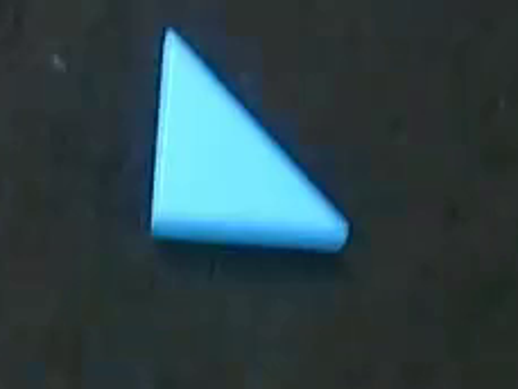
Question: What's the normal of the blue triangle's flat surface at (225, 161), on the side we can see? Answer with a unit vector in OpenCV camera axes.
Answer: [0.10, -0.32, -0.94]

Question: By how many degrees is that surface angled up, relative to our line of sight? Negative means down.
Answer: 20

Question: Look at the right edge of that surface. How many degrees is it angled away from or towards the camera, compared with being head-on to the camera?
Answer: 4° away from the camera.

